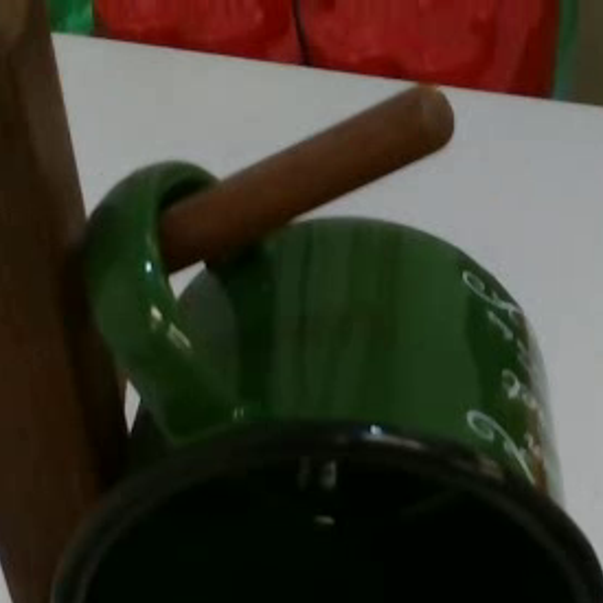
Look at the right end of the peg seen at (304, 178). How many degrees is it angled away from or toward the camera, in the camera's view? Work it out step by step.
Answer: Ends: right (451, 106); left (158, 249)
Axis, left to right (right, down, forward): x=0.86, y=-0.39, z=-0.33
Result: 17° toward
